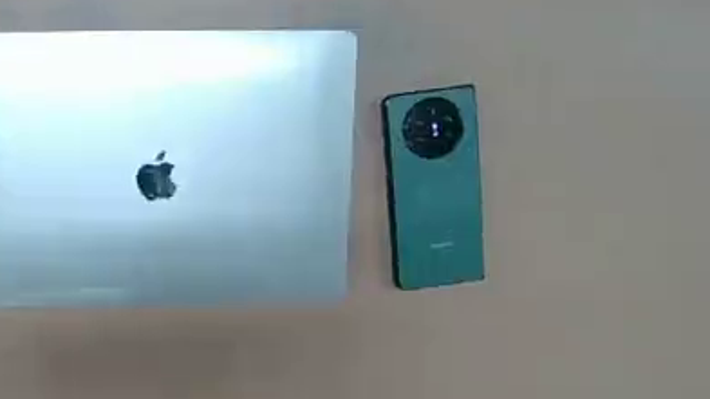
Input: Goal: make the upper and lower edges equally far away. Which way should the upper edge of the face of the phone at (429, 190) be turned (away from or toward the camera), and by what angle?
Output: turn it 8 deg away from the camera
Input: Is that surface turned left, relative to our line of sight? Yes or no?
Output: no
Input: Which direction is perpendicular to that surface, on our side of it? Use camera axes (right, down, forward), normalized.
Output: x=0.30, y=0.14, z=-0.94
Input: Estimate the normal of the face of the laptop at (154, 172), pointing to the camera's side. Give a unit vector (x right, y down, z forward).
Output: x=0.30, y=0.13, z=-0.94
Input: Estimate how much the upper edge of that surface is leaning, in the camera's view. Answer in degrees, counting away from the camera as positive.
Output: -5
